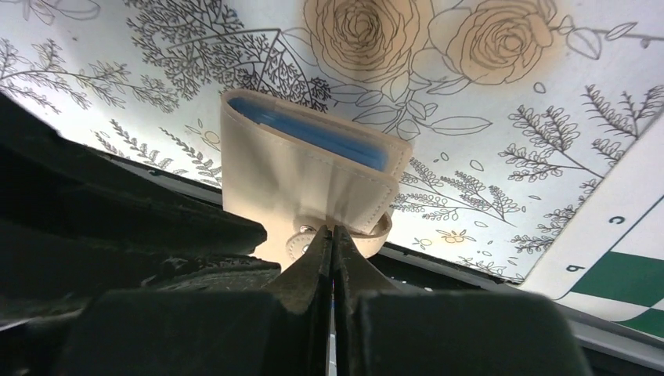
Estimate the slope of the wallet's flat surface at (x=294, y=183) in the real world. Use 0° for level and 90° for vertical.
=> 7 degrees.
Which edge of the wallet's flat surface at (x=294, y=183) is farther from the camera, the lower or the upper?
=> Lower.
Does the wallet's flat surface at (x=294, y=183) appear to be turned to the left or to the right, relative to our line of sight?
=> Left.
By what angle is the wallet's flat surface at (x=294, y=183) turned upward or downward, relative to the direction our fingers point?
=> Up by 9 degrees.
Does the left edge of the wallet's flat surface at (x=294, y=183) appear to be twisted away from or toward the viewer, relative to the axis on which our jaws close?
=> Away.
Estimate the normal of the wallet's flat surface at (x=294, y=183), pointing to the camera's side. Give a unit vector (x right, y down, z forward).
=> x=-0.33, y=0.62, z=-0.71
